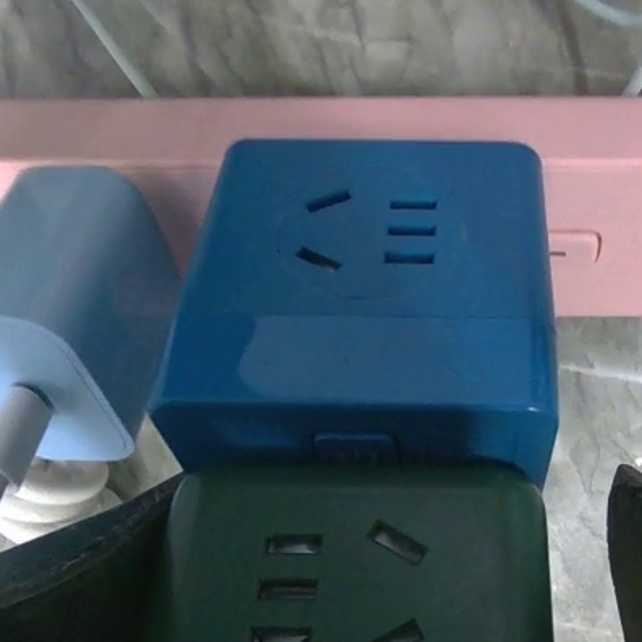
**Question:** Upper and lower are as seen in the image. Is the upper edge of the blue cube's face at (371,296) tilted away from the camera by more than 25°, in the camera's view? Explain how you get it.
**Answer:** Normal (right, down, forward): (-0.16, -0.64, -0.75)
Result: Yes

